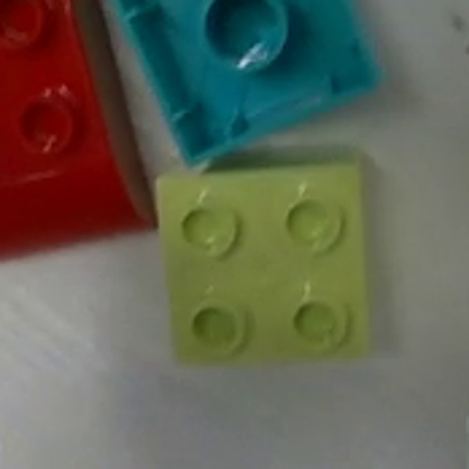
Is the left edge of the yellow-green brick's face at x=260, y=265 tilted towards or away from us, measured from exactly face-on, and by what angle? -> 3° away.
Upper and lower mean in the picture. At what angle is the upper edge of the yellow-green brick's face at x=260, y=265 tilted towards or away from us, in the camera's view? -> 17° towards.
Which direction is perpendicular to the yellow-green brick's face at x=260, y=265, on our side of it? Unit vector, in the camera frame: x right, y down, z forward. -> [-0.07, 0.26, -0.96]
